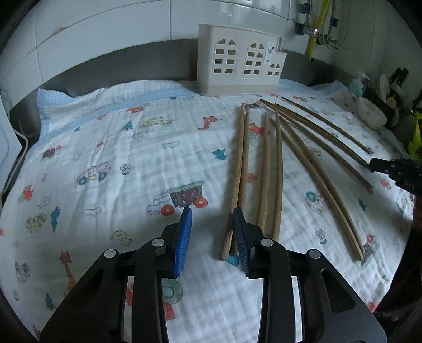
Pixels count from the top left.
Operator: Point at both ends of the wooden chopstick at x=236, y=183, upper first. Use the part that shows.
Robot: x=243, y=105 and x=224, y=260
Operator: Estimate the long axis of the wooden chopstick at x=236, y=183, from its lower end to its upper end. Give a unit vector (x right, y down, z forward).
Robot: x=0.19, y=-0.75, z=0.63
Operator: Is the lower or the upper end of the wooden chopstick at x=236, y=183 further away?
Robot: Upper.
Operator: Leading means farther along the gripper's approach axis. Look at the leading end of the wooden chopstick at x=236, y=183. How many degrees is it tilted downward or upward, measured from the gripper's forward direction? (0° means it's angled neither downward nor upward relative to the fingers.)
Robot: 34 degrees up.
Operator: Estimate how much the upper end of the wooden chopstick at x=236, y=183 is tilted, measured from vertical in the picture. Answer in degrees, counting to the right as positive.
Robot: 7
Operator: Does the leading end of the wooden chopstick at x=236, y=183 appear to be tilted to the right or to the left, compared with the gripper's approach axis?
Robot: Right.
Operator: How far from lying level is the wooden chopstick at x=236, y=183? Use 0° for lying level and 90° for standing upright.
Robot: 1 degree.
